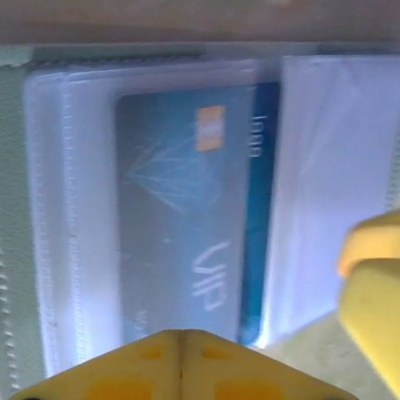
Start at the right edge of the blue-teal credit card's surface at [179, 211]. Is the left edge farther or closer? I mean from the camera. Closer.
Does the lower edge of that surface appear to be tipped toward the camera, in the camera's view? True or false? False.
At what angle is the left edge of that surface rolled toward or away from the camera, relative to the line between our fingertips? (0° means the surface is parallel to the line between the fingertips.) 37 degrees toward.
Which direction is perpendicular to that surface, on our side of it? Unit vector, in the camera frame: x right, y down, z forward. (0.62, 0.29, -0.72)
